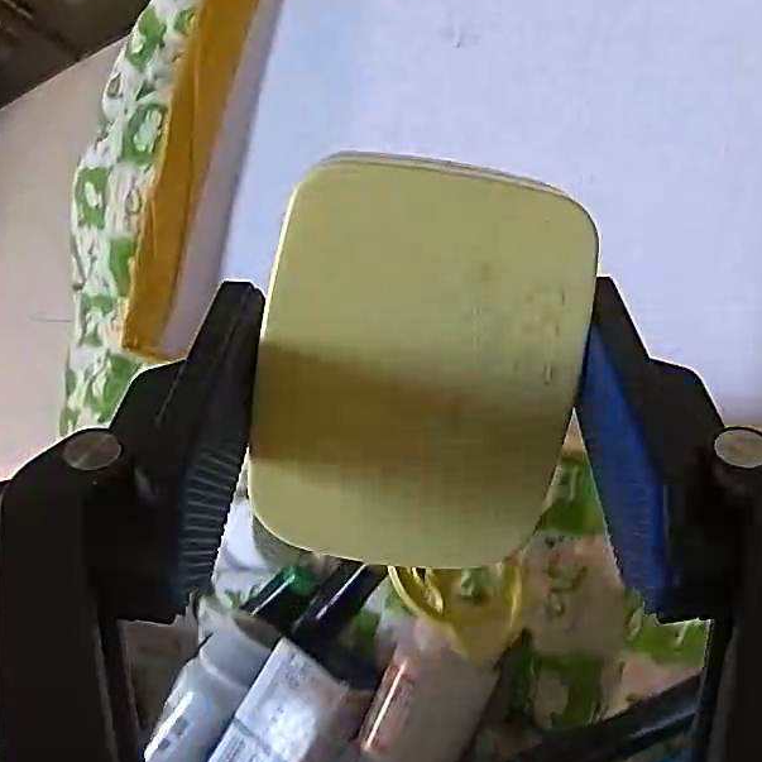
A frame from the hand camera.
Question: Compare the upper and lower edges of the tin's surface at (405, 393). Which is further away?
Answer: The lower edge

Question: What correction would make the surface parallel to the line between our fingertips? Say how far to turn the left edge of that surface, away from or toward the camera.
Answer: 0°

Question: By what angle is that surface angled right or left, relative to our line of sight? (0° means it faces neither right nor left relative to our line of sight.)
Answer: 0°

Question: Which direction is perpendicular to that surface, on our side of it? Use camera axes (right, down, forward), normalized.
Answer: (-0.03, 0.35, -0.94)

